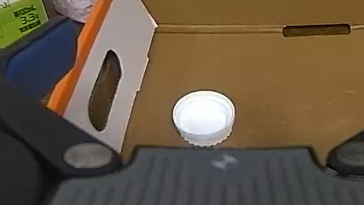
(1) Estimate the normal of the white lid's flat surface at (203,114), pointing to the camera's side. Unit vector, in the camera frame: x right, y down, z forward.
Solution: (-0.09, -0.67, -0.74)
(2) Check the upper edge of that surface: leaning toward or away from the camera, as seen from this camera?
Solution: away
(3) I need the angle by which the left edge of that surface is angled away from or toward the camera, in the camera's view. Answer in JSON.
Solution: {"direction": "away", "degrees": 5}
